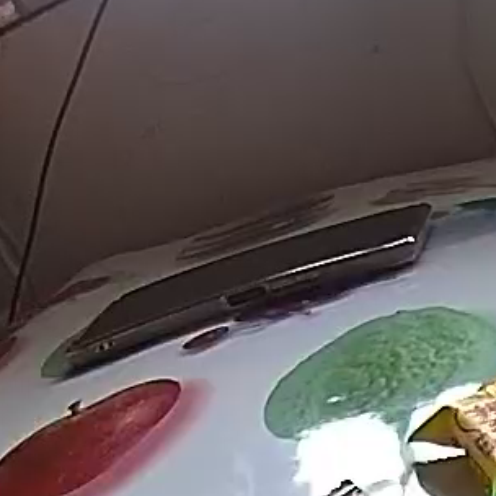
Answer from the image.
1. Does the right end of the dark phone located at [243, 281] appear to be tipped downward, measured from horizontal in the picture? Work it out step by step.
Ends: right [434, 229]; left [57, 352]
Result: No.
